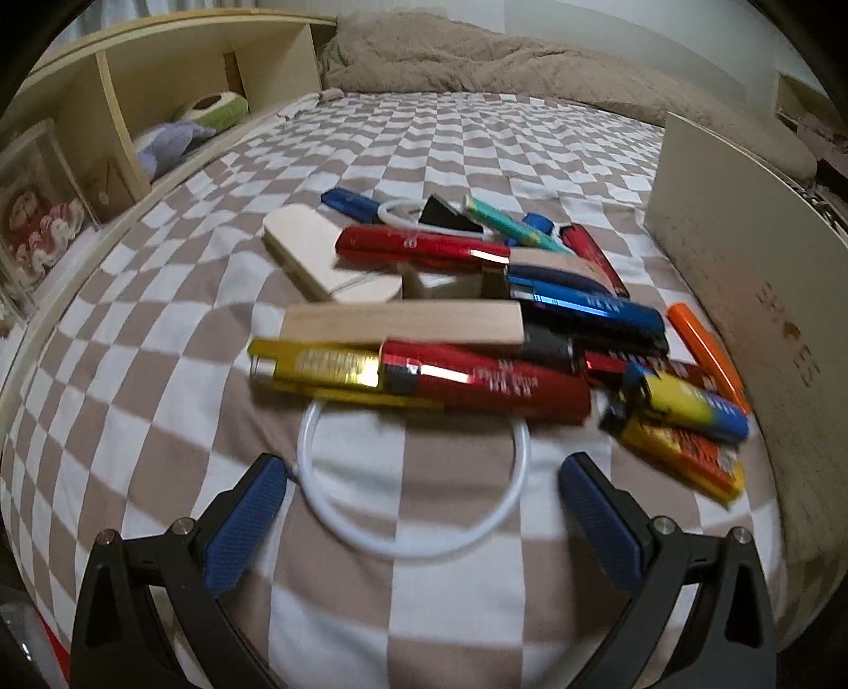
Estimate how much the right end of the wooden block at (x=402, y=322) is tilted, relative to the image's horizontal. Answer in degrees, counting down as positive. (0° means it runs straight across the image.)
0
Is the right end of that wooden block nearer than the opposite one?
yes
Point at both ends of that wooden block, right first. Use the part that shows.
(x=524, y=325) and (x=280, y=324)
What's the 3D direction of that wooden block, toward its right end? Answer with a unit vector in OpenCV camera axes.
x=1.00, y=0.02, z=-0.07
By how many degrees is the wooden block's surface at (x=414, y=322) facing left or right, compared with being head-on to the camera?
5 deg left
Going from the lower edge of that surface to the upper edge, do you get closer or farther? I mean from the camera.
farther
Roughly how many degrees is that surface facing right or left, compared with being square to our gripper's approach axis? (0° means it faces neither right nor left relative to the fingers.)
6 deg left
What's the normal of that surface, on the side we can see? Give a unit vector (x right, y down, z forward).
x=-0.05, y=-0.43, z=-0.90
